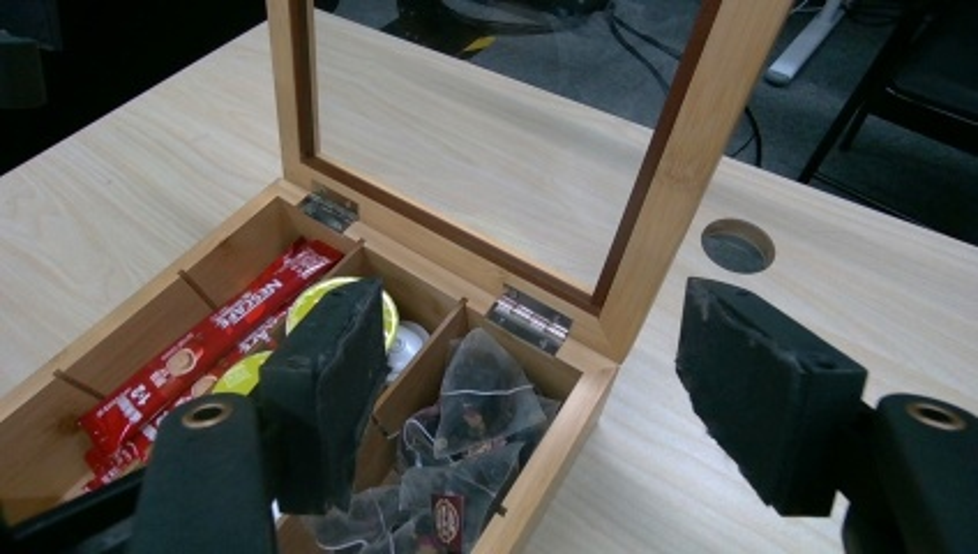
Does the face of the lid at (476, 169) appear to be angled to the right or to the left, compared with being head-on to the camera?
to the left

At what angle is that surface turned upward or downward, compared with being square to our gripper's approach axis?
8° downward

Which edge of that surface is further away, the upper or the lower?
the lower edge

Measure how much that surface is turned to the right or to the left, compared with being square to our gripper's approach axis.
31° to the left

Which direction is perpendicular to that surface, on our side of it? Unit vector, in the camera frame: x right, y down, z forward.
(-0.50, 0.38, -0.78)

